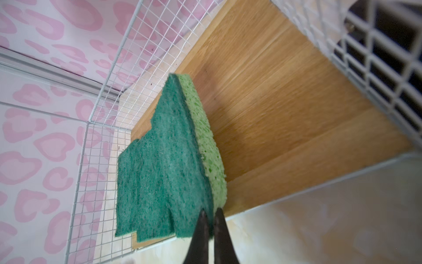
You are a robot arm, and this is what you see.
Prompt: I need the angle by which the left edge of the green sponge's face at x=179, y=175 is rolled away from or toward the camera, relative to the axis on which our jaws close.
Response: 46 degrees away from the camera

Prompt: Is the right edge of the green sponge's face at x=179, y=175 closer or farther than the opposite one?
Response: Closer

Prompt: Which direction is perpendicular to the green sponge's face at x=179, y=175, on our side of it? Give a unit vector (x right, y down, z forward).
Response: [-0.71, -0.03, -0.70]

